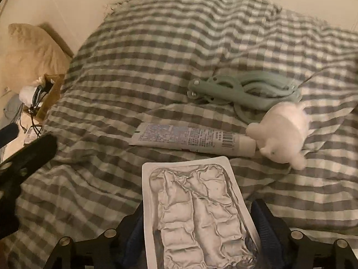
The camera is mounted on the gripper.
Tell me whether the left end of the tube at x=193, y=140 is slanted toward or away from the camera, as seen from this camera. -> Away from the camera.
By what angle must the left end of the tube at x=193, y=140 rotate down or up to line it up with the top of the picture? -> Turn it 7 deg down.
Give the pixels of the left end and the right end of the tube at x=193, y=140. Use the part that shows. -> x=129, y=133 and x=256, y=148
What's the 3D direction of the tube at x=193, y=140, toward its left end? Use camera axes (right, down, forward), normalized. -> (-0.96, -0.11, 0.26)
